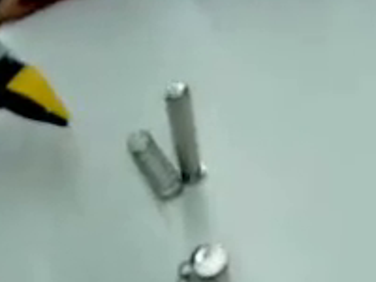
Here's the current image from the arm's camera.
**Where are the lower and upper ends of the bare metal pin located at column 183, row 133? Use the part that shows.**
column 193, row 183 and column 175, row 83

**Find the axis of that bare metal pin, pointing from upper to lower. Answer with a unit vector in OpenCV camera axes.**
x=0.15, y=0.76, z=0.63

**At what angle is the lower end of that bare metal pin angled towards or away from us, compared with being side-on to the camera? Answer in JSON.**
{"direction": "away", "degrees": 38}

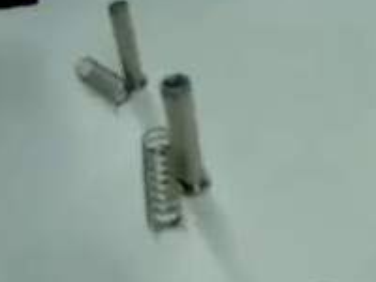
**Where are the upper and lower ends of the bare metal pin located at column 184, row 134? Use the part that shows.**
column 175, row 74 and column 193, row 193

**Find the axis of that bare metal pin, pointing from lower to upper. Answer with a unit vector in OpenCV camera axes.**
x=-0.11, y=-0.71, z=-0.69

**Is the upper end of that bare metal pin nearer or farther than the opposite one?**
nearer

